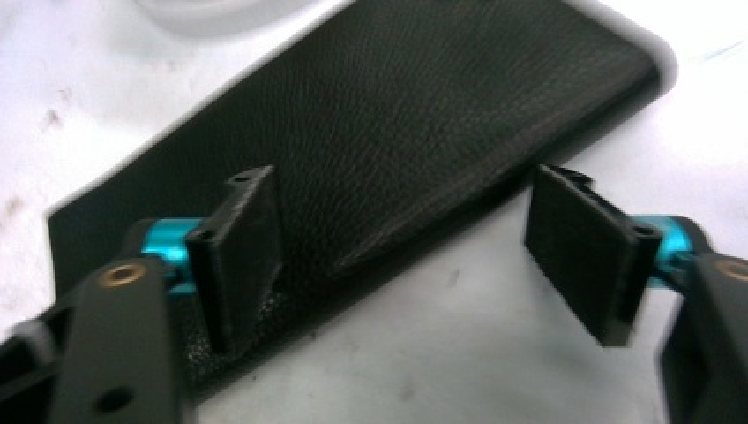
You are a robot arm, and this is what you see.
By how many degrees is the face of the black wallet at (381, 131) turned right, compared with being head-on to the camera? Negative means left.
-20
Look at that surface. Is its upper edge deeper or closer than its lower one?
deeper
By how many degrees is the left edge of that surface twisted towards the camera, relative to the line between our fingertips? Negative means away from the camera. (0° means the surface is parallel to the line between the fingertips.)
-18
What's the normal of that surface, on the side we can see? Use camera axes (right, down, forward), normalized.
[-0.30, -0.38, -0.88]
